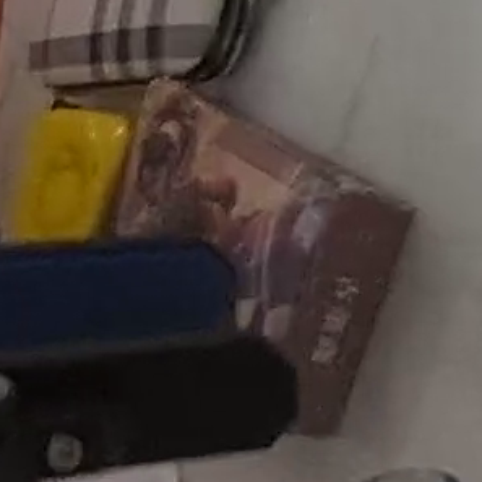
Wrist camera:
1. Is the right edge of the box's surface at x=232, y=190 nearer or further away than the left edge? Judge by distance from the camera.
nearer
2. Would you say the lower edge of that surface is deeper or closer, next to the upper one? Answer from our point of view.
closer
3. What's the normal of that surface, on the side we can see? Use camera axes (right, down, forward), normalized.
[-0.77, -0.19, -0.61]
